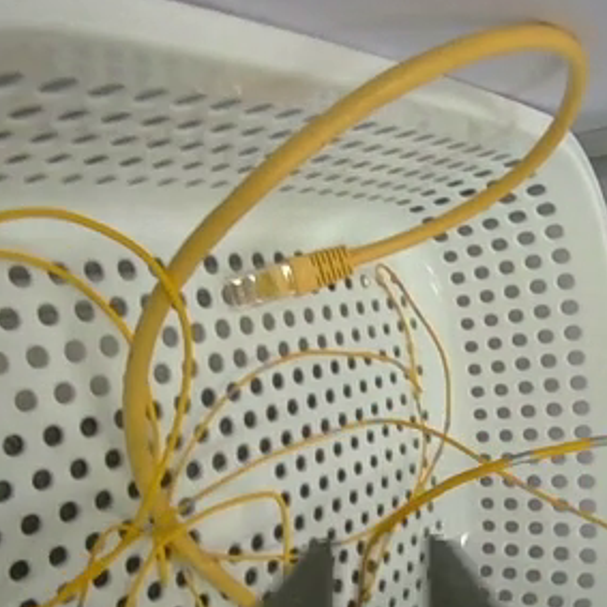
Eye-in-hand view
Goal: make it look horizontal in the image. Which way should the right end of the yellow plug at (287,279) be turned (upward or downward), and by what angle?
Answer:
Turn it 15 degrees down.
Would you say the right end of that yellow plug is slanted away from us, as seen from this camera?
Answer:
Yep.
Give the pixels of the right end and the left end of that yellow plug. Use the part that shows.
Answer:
(351,261) and (223,297)
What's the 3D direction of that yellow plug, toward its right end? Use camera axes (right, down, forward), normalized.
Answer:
[0.95, -0.27, 0.16]
